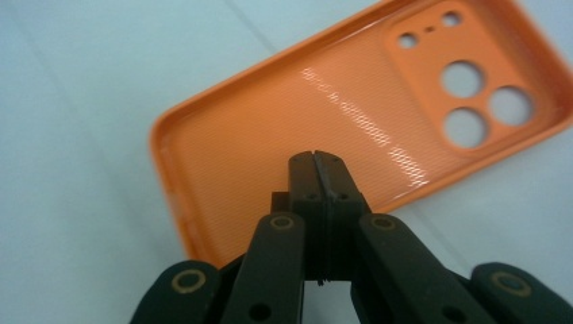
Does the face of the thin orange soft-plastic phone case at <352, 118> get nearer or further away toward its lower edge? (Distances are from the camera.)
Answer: nearer
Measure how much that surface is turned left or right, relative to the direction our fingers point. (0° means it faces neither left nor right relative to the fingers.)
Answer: left by 9°
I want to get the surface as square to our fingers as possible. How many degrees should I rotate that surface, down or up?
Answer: turn it down by 28°
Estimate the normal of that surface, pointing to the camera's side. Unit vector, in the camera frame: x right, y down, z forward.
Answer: [-0.12, -0.18, -0.98]
